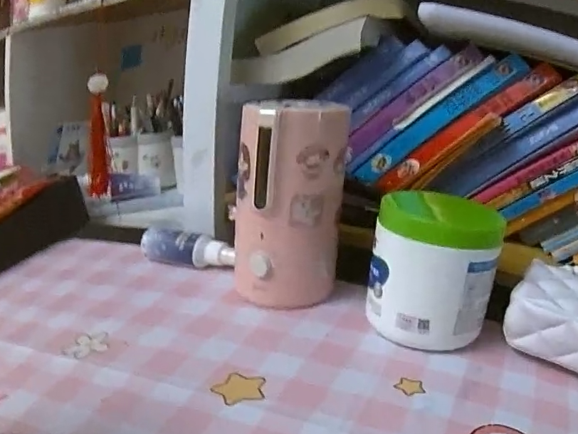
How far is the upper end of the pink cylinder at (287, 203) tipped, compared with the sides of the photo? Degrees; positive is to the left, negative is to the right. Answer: -4
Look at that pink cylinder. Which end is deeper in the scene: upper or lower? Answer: The lower end.
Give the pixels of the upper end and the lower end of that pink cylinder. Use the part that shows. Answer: (297, 99) and (282, 309)
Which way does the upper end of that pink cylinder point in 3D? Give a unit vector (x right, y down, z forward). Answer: (0.04, -0.95, -0.30)
